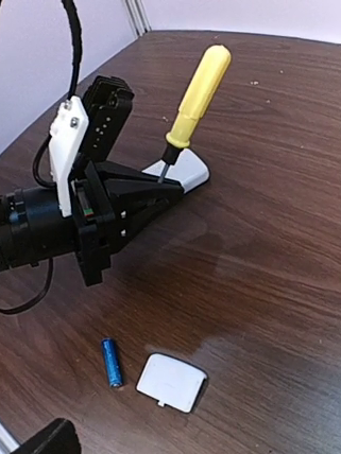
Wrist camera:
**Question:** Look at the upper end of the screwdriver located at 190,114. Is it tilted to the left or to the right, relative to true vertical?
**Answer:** right

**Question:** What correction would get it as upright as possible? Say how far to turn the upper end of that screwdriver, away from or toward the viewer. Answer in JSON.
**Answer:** {"turn": "toward", "degrees": 6}

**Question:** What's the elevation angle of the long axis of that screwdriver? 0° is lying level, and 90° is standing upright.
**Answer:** 52 degrees

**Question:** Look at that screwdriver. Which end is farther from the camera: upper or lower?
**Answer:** lower

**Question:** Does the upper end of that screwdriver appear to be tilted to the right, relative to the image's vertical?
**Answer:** yep

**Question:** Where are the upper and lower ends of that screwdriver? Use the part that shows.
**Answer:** 223,46 and 159,182

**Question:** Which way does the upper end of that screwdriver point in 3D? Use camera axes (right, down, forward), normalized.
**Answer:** [0.34, -0.71, -0.62]

